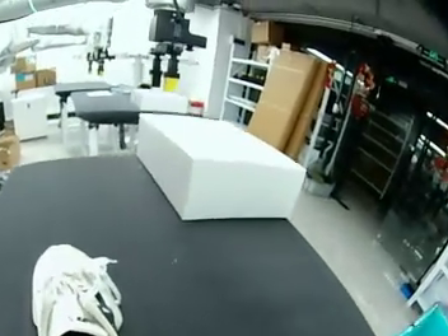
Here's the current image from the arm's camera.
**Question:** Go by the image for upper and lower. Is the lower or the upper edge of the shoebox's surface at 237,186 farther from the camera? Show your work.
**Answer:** Normal (right, down, forward): (0.47, 0.43, -0.77)
Result: the lower edge

